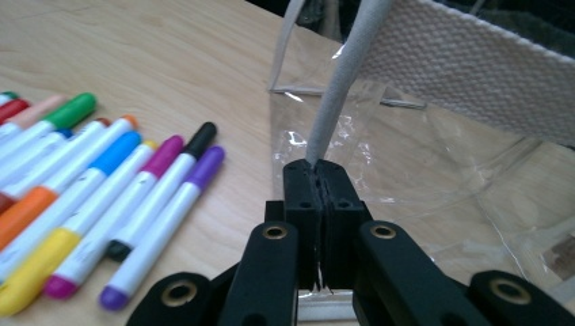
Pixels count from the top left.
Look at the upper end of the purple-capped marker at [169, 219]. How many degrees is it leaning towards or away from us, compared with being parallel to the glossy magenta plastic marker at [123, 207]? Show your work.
Ends: upper [220, 147]; lower [106, 308]
Axis, lower to upper (right, down, forward): [0.28, -0.65, 0.70]
Other ends: upper [179, 136]; lower [51, 297]
Other axis, lower to upper: [0.24, -0.68, 0.69]
Result: 1 degree away.

